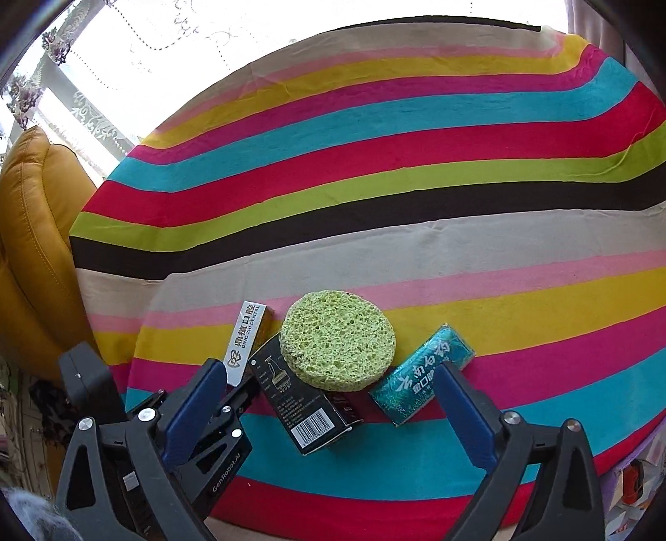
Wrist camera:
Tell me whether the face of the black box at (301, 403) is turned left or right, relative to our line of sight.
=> left
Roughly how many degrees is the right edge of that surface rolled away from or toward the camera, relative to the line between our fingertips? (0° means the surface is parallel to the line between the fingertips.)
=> toward by 22 degrees
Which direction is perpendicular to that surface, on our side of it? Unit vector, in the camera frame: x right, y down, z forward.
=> [-0.36, -0.44, -0.82]
